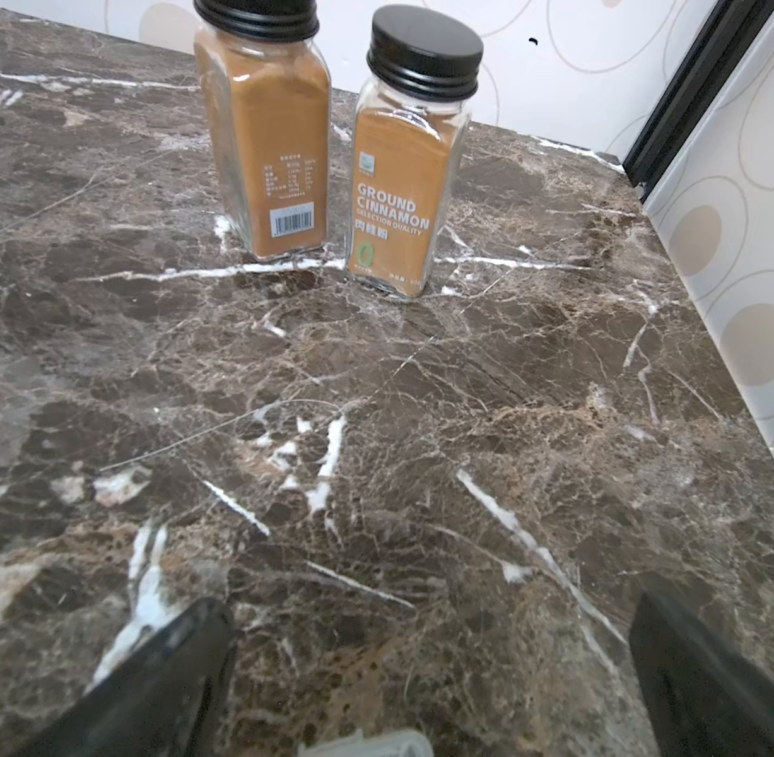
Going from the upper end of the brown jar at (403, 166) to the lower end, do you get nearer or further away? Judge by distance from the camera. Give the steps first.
Ends: lower (379, 291); upper (433, 10)
Axis, upper to lower (right, down, forward): (-0.16, 0.61, 0.78)
Result: further away
